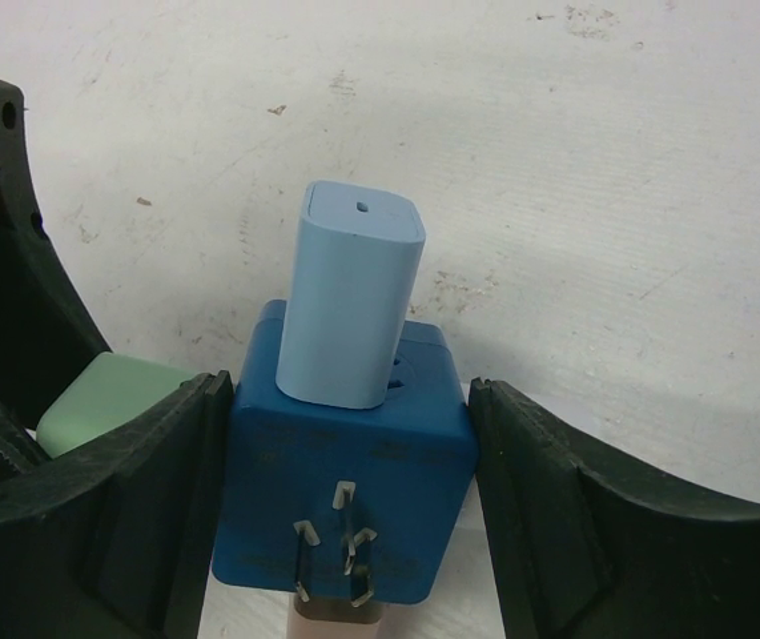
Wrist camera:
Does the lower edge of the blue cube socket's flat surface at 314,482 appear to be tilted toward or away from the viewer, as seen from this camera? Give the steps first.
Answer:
Normal (right, down, forward): (0.04, 0.39, -0.92)
Result: Away.
